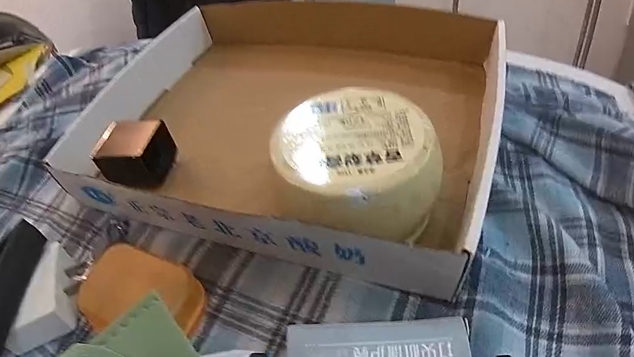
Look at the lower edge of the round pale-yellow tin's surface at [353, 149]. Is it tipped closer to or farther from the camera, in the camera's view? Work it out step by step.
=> Normal (right, down, forward): x=-0.14, y=-0.69, z=-0.71
Result: Closer
